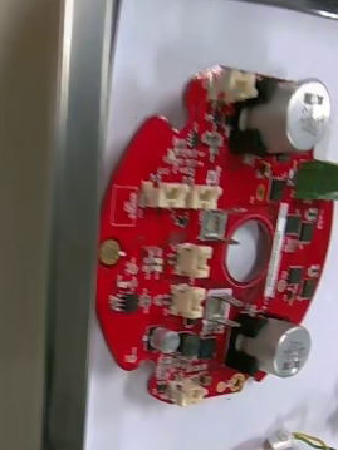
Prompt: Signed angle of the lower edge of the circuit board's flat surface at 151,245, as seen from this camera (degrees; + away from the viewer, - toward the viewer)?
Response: 6

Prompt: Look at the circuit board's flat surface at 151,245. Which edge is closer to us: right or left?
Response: left

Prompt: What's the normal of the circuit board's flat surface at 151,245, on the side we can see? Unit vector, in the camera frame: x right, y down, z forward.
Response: x=0.59, y=0.06, z=-0.80

